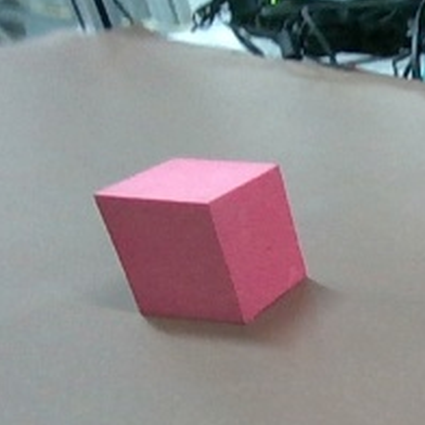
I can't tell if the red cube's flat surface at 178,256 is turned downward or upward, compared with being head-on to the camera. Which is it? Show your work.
Normal (right, down, forward): (-0.56, 0.37, -0.74)
Result: Downward.
